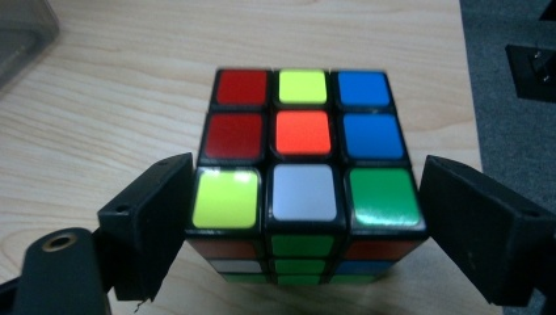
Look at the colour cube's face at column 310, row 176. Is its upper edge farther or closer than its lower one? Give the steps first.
Normal (right, down, forward): [-0.02, -0.49, -0.87]
Result: Farther
